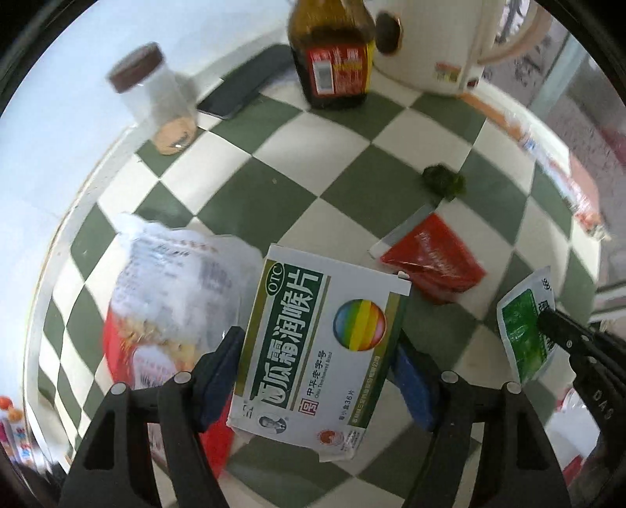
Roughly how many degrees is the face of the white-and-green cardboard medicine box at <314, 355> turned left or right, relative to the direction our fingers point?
left by 4°
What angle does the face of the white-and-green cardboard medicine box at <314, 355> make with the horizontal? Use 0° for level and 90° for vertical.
6°
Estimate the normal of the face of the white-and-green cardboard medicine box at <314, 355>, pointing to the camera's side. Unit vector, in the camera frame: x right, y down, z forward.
x=-0.06, y=-0.20, z=-0.98
